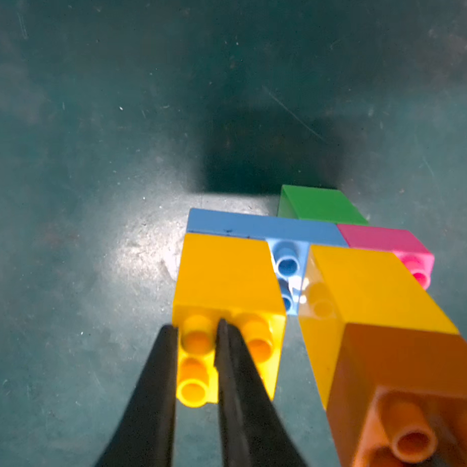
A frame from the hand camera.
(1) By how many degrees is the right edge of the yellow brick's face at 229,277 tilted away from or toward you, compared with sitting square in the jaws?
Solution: 3° away.
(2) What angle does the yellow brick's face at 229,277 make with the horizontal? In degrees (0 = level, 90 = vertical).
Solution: 89°.
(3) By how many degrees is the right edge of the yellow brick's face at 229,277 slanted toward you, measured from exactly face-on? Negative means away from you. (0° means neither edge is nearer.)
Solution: -8
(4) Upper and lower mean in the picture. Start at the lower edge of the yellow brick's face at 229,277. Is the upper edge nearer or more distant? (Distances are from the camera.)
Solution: More distant.
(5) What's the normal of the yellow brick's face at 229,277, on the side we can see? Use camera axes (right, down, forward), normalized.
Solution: (0.08, -0.87, -0.48)
